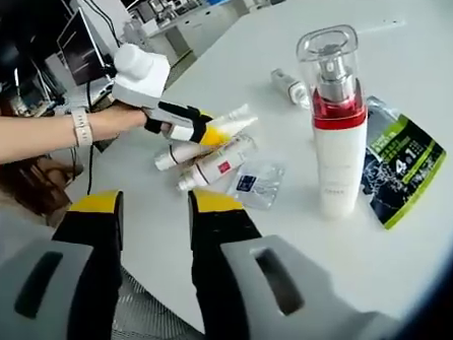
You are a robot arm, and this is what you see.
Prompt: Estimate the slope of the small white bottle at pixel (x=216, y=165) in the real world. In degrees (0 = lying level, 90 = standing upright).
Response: 1°

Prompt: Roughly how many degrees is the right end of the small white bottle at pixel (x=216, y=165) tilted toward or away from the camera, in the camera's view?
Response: 4° toward the camera

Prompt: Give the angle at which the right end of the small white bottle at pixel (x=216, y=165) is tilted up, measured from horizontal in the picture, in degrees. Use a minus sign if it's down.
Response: 31

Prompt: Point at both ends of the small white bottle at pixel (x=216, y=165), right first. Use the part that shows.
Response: (x=254, y=141) and (x=178, y=186)

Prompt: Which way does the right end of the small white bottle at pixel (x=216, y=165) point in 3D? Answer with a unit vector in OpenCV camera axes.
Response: x=0.86, y=-0.50, z=-0.04

